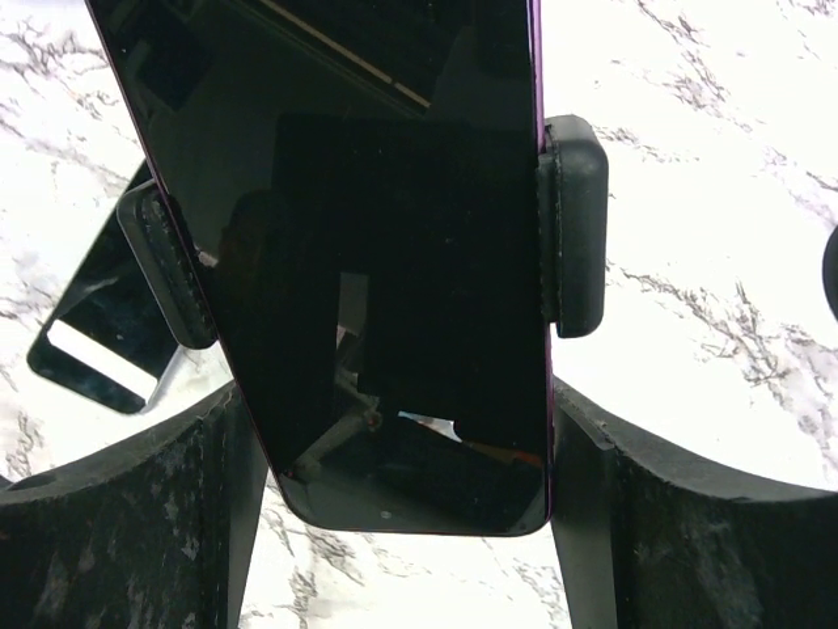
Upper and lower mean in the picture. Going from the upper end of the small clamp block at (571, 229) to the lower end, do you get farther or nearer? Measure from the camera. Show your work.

Ends: lower (569, 337); upper (572, 115)
Axis, upper to lower (right, down, forward): x=0.11, y=0.91, z=0.41
Result: farther

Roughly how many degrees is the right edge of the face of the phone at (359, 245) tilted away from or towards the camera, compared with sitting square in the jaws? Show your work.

Normal (right, down, forward): x=-0.08, y=0.45, z=-0.89
Line between the fingertips: x=1.00, y=-0.02, z=-0.02
Result: 4° towards

